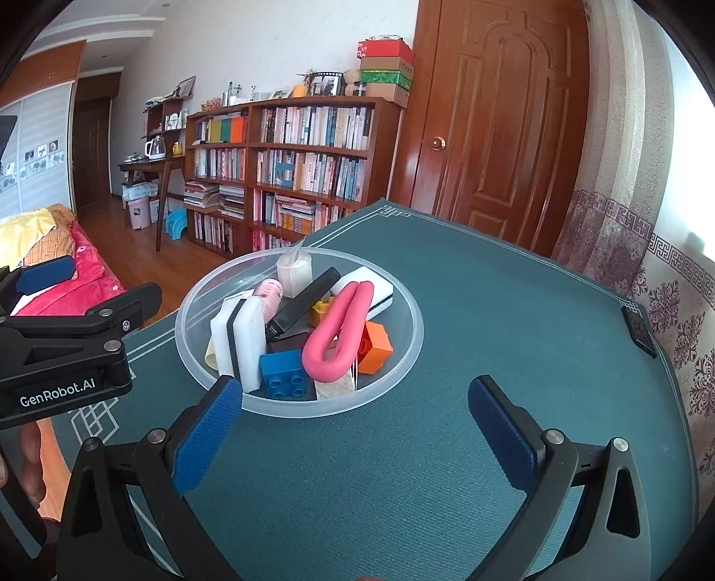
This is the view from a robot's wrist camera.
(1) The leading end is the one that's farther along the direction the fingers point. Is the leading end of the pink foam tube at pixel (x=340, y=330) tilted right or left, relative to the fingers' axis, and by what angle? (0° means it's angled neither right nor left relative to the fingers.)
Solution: right by 17 deg
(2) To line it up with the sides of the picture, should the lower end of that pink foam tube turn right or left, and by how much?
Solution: turn it right by 23 deg
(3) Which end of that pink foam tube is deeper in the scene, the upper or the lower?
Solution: upper
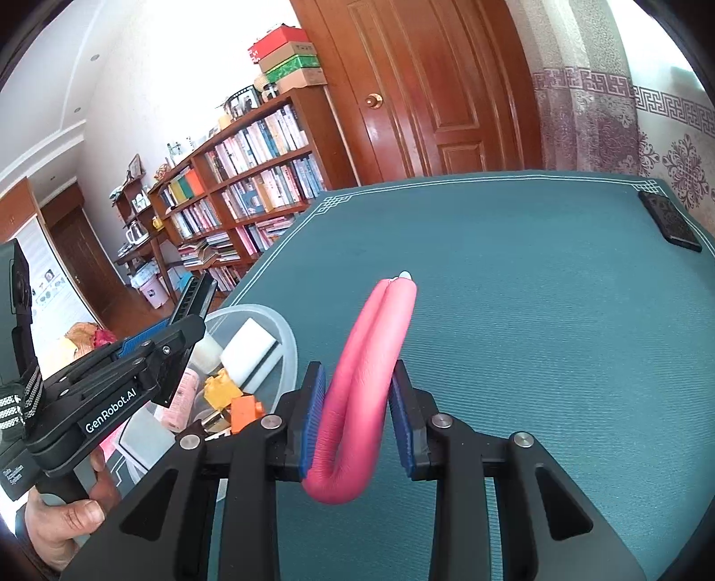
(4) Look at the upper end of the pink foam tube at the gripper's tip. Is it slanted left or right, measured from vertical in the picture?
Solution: right
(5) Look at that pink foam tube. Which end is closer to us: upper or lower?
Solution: lower
